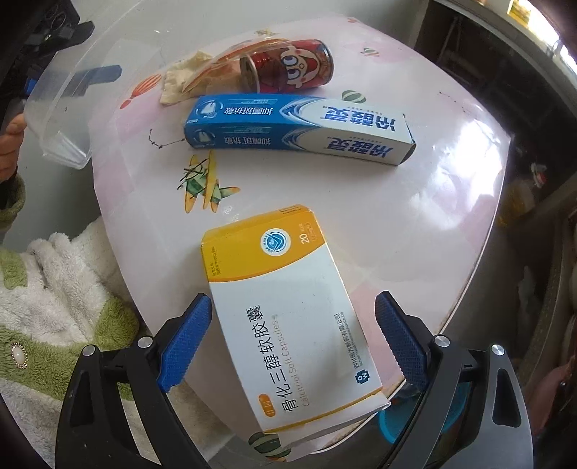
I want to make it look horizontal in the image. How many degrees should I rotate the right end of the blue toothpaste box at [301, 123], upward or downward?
Turn it 6 deg up.
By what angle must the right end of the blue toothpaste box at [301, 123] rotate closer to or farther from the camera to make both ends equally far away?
Turn it 3 deg farther from the camera.
